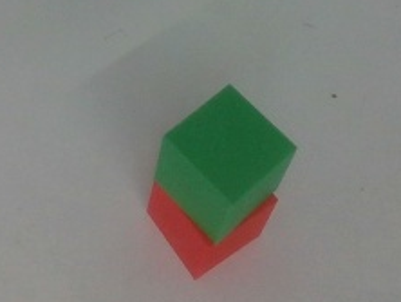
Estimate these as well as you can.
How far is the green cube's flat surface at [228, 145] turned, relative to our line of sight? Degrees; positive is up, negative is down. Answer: 28
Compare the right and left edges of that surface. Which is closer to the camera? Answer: The left edge
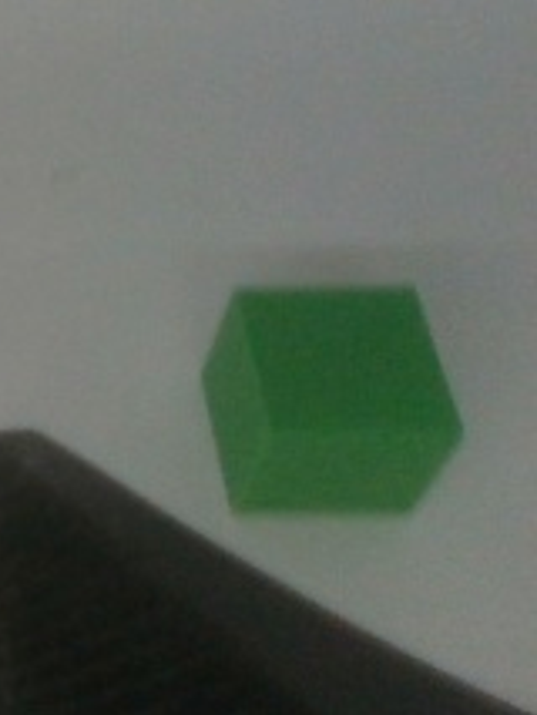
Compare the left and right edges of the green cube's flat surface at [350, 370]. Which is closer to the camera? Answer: The left edge
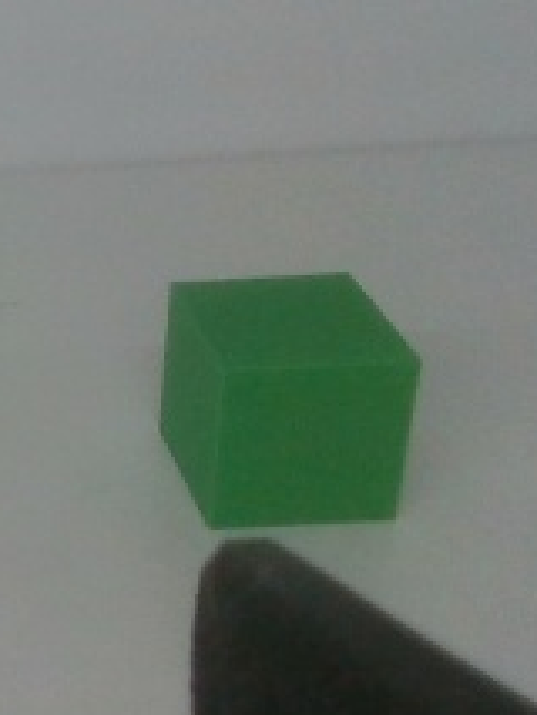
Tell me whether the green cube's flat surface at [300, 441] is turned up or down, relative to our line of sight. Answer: Down
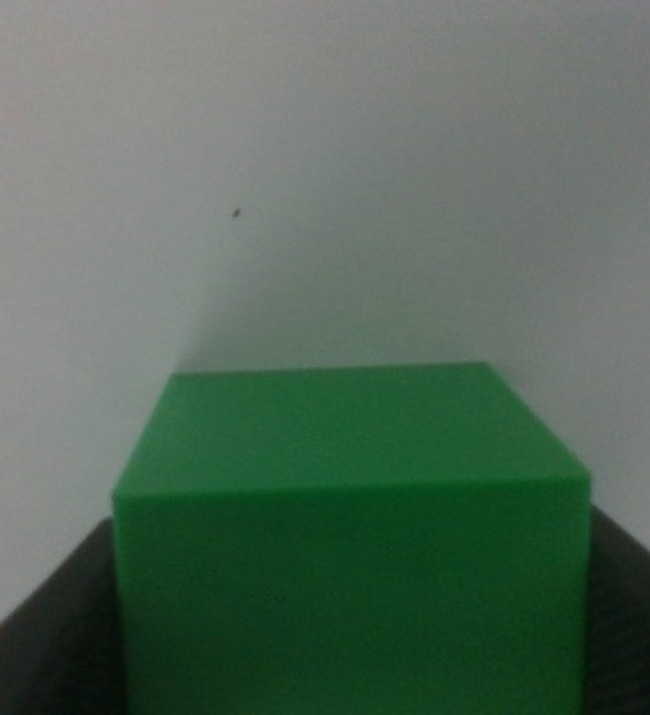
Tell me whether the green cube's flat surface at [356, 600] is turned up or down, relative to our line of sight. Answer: Down
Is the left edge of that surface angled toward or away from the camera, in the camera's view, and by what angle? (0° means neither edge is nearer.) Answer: Toward the camera by 6 degrees
